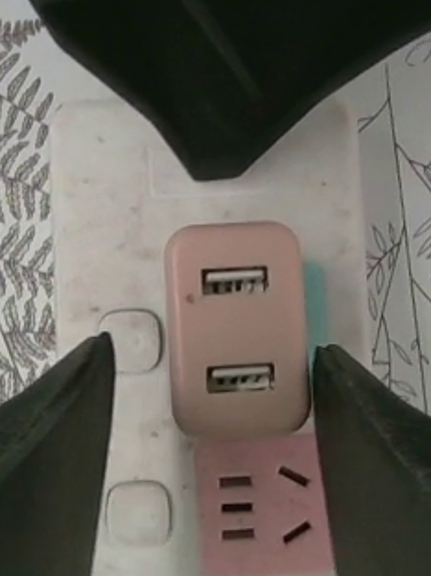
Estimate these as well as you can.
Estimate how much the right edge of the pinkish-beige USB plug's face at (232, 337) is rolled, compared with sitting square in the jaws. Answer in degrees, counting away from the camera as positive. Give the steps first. Normal (right, down, forward): x=0.03, y=-0.07, z=-1.00
Line between the fingertips: x=1.00, y=0.00, z=-0.01
Result: 2
